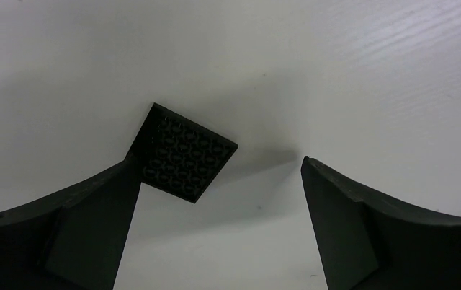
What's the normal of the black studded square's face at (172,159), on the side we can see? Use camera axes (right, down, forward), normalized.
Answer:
x=0.02, y=0.55, z=-0.83
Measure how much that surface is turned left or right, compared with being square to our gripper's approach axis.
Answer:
1 degree right
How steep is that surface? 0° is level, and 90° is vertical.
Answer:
1 degree
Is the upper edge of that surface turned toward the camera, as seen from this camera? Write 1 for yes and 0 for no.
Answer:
1
